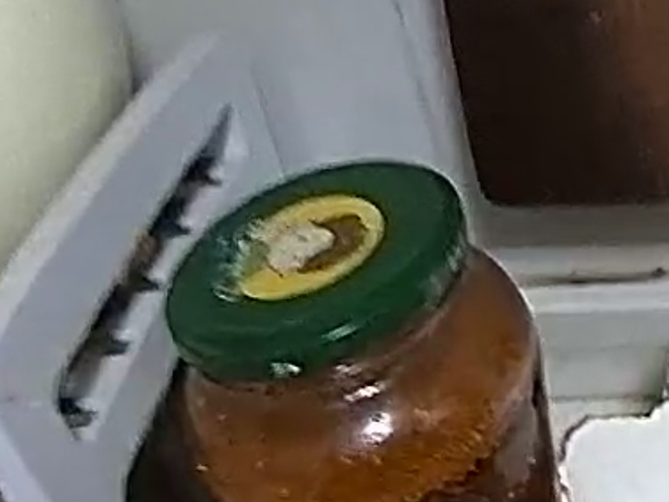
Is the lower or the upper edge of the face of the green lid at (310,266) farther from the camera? upper
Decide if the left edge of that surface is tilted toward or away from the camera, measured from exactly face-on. away
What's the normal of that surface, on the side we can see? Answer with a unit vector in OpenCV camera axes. [-0.29, -0.81, -0.51]
